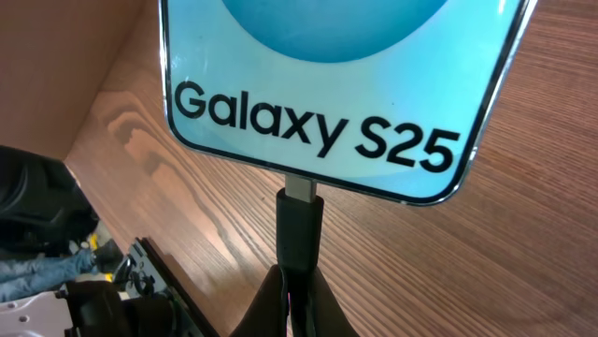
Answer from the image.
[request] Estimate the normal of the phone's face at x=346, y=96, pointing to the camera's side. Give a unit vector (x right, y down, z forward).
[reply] (-0.26, 0.37, -0.89)
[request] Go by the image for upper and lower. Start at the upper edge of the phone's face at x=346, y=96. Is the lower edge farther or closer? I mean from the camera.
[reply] farther
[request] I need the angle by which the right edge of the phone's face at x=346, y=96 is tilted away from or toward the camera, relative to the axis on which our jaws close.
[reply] 15° toward the camera
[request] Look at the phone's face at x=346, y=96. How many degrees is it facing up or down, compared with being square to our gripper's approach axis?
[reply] 2° up
